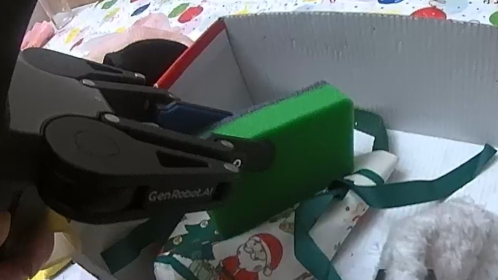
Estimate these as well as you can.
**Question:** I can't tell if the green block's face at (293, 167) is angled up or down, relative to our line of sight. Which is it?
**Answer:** down

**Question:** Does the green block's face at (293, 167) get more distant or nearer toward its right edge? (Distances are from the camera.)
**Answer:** more distant

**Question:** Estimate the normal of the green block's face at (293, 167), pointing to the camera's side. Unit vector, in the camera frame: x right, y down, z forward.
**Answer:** (0.37, 0.37, -0.85)

